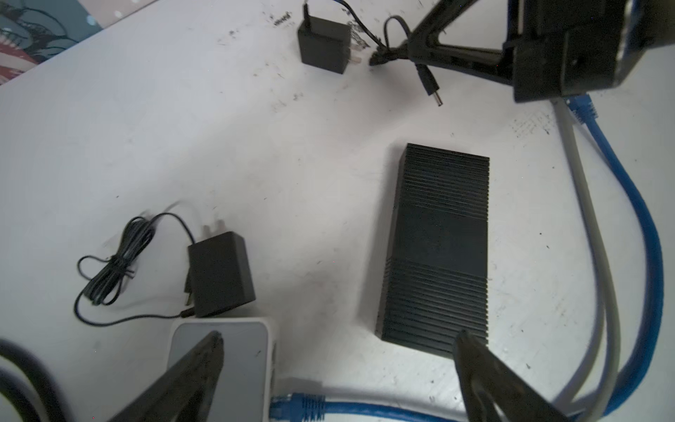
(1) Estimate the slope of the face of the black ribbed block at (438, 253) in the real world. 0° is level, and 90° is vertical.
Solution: 1°
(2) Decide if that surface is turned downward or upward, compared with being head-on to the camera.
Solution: upward
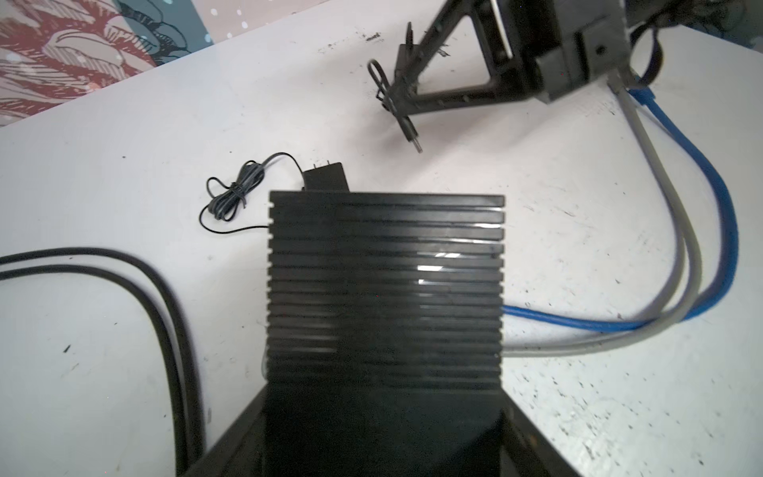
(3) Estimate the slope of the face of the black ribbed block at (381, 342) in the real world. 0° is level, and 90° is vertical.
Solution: 30°
